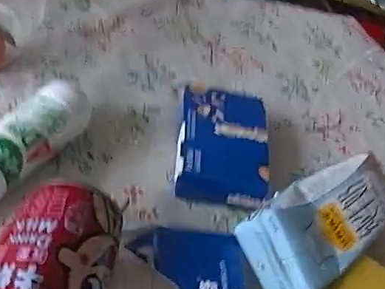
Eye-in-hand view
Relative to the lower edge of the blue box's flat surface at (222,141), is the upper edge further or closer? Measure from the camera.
further
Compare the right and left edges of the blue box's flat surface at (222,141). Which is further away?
the right edge
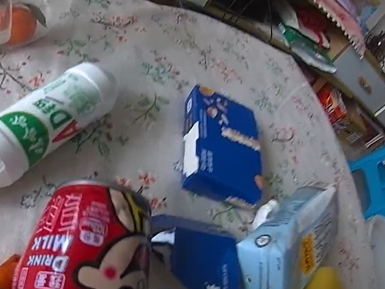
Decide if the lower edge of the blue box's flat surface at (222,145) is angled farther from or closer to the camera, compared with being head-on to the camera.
closer to the camera
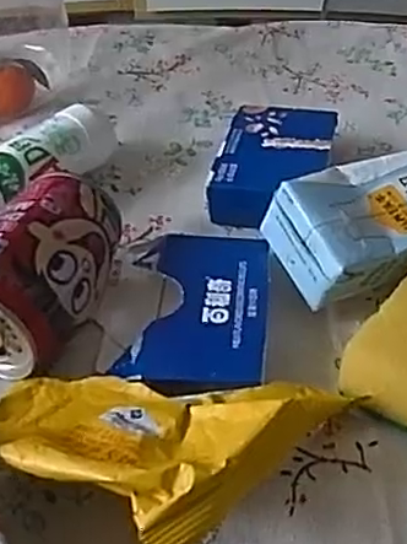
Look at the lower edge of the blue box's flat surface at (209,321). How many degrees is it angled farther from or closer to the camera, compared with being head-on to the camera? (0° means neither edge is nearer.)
47 degrees closer to the camera
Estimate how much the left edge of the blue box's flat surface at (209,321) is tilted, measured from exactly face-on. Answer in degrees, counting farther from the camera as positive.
3
